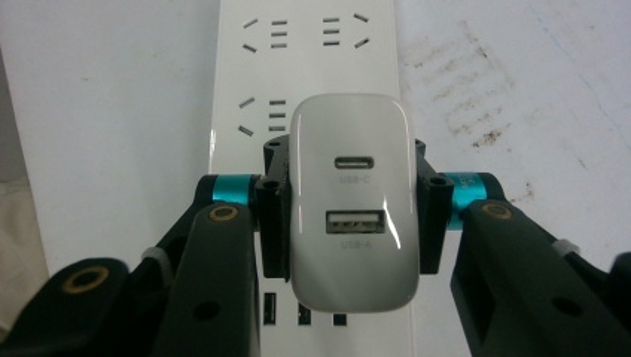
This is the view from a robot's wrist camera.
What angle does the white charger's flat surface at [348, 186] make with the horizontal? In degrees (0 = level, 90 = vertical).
3 degrees

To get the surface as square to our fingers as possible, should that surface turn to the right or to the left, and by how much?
turn it 2 degrees to the right

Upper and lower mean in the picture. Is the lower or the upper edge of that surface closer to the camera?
the lower edge

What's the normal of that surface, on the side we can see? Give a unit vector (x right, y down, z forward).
[-0.02, -0.21, -0.98]

